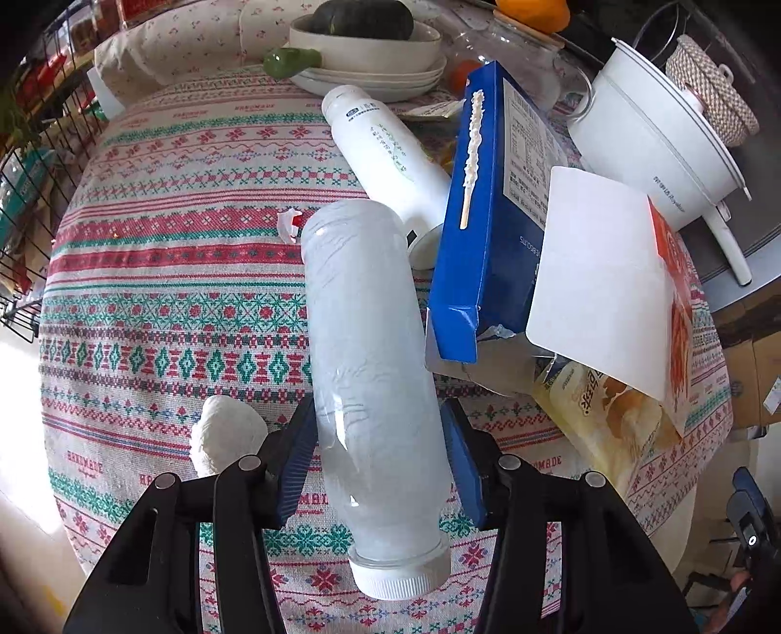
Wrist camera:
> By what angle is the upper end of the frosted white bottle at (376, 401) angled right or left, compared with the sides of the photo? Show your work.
Ends: upper (351, 199); lower (405, 599)
Result: Left by 8°.
